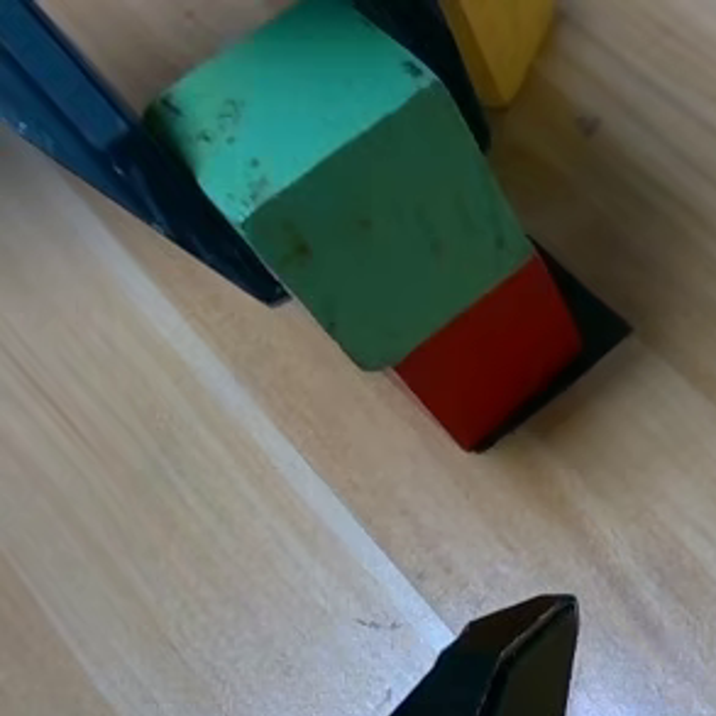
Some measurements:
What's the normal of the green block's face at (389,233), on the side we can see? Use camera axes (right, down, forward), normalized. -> [0.44, 0.53, -0.72]
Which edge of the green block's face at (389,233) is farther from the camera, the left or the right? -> The right edge.
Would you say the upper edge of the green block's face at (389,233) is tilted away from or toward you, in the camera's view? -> Toward me.
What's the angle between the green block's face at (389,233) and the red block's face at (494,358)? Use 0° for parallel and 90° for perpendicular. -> 4°.
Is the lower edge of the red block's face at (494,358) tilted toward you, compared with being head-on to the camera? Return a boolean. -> False
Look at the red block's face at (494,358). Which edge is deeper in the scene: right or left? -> The right edge.
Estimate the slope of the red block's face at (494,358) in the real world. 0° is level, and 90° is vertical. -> 89°.
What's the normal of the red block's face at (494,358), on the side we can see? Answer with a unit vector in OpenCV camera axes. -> [0.49, 0.51, -0.70]
